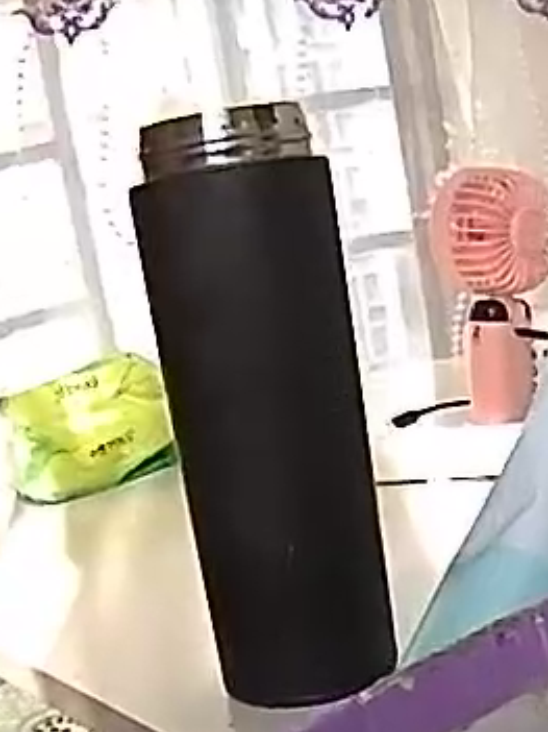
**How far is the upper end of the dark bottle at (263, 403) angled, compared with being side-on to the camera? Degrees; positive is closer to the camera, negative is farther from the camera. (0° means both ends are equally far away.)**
7

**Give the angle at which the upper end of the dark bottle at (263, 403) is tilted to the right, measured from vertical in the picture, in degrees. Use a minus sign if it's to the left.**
-7

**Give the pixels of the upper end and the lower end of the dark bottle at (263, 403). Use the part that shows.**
(227, 108) and (302, 705)

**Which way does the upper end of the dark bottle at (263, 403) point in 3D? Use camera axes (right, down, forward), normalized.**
[-0.12, -0.99, -0.08]

